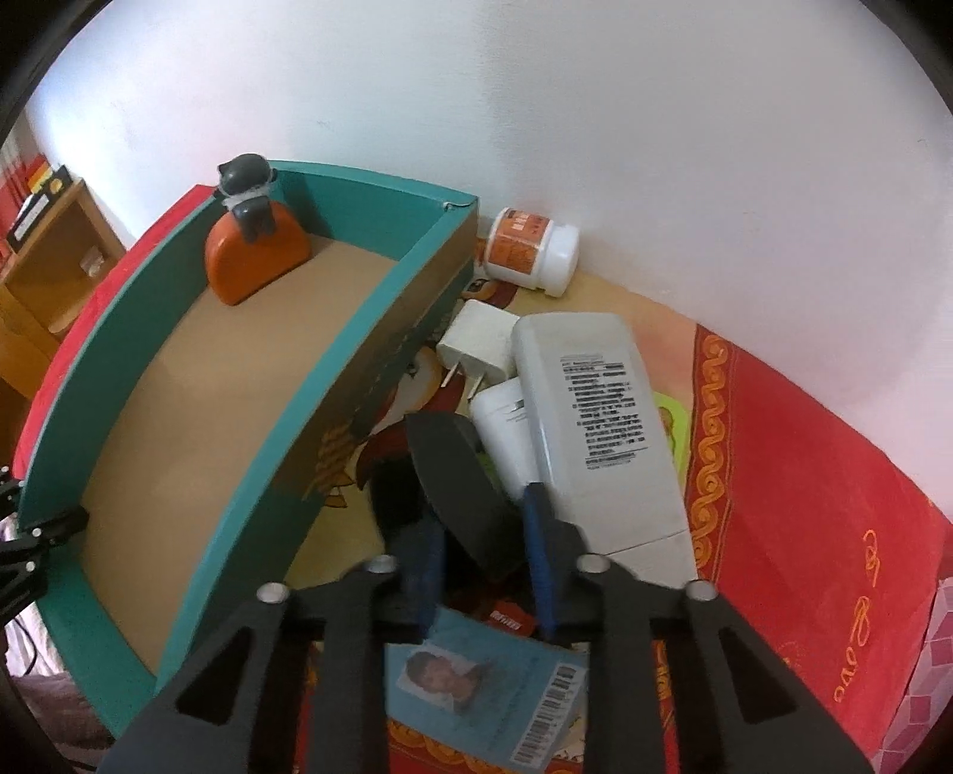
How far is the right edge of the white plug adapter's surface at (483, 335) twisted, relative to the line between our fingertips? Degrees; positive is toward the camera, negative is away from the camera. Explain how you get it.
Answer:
Normal (right, down, forward): [0.00, -0.45, -0.89]
Line between the fingertips: [1.00, 0.00, -0.02]
Result: -1
